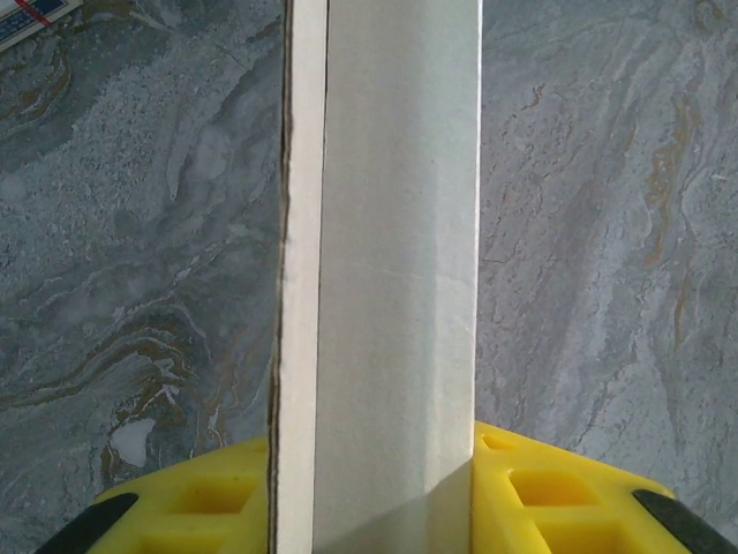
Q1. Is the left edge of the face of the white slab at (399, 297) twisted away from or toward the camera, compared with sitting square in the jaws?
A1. Toward the camera.

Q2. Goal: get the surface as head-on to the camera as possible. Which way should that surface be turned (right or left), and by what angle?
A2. Turn it left by 12 deg.

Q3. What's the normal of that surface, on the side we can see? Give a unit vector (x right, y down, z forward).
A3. x=0.14, y=-0.02, z=-0.99

